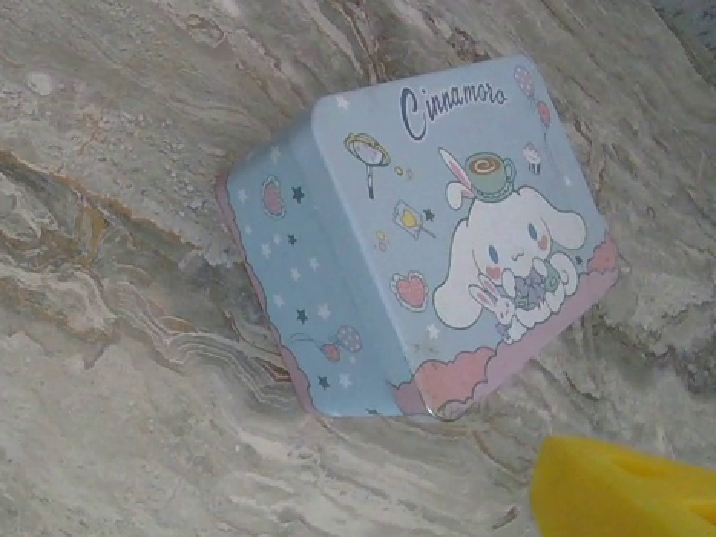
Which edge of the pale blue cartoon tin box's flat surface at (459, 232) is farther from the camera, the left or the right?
right

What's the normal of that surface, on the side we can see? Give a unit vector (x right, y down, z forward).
x=0.70, y=-0.20, z=-0.69

